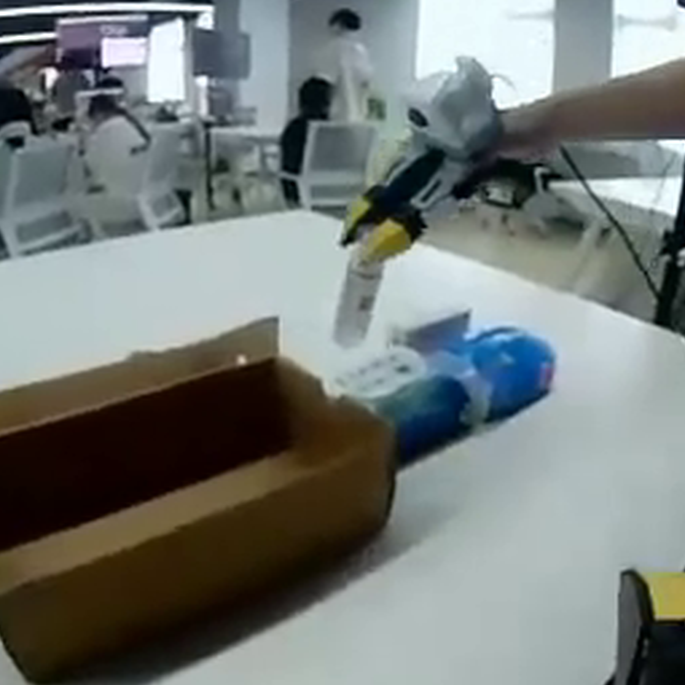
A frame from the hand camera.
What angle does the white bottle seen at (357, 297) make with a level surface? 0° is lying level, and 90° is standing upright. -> 79 degrees
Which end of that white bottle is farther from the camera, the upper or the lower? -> The lower end
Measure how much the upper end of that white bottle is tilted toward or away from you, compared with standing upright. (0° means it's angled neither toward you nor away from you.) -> 6 degrees toward me
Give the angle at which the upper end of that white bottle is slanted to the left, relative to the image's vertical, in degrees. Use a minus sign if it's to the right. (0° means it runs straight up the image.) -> -13
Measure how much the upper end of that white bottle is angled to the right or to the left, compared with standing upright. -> 9 degrees to the right
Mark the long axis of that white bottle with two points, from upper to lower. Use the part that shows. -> (369, 248) and (346, 346)
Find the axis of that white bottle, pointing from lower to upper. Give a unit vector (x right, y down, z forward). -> [0.19, -0.83, -0.52]
